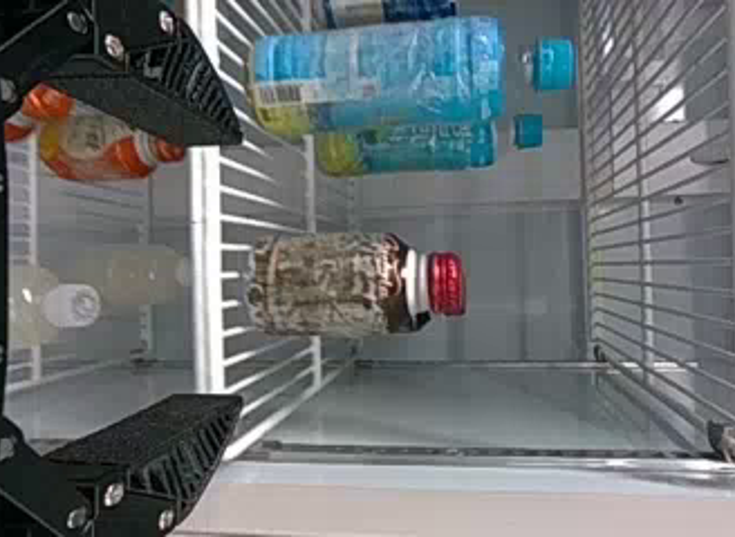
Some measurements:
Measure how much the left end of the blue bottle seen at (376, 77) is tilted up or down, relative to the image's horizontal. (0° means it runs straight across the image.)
6° down.
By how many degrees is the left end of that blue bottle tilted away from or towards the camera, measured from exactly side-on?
11° away.
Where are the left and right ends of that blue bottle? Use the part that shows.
(248, 90) and (503, 65)
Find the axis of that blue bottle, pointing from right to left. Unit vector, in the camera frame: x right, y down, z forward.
x=-0.97, y=0.04, z=0.23
